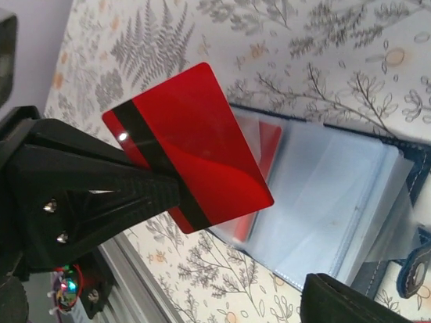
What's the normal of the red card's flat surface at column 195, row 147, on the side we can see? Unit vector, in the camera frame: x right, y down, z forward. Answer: [-0.04, 0.50, -0.86]
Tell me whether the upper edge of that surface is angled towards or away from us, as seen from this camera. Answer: towards
